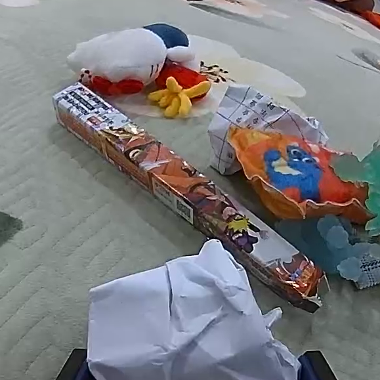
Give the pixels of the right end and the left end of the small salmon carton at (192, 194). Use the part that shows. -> (324, 300) and (56, 93)
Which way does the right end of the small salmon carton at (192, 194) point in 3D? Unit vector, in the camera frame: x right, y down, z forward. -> (0.73, 0.56, -0.38)
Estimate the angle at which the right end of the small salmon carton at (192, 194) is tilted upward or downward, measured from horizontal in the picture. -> Downward by 38°
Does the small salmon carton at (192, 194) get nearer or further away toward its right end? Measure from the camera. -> Nearer
